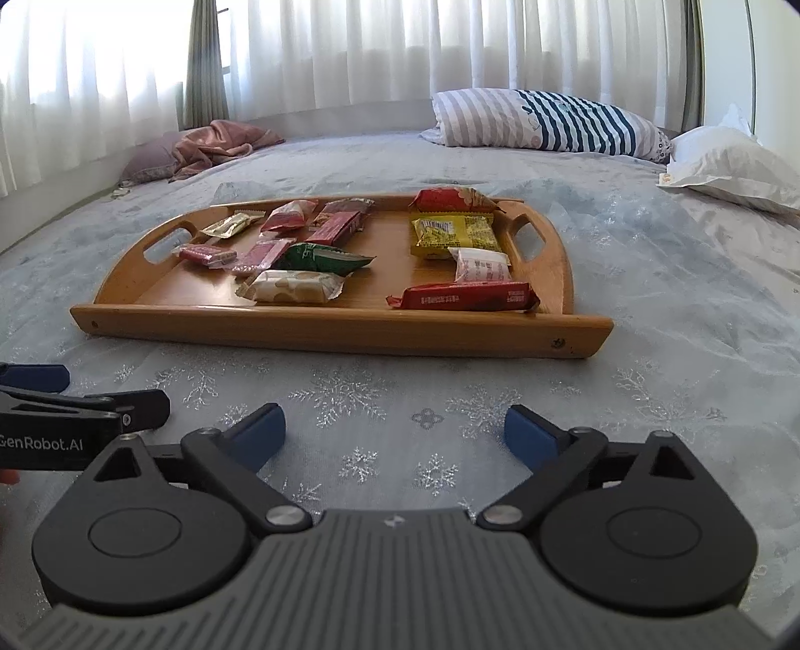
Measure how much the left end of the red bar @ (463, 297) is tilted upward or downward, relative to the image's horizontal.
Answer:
0°
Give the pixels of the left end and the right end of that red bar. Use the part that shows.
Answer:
(386, 297) and (540, 297)
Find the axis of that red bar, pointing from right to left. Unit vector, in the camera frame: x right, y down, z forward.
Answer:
[-0.98, 0.00, 0.20]
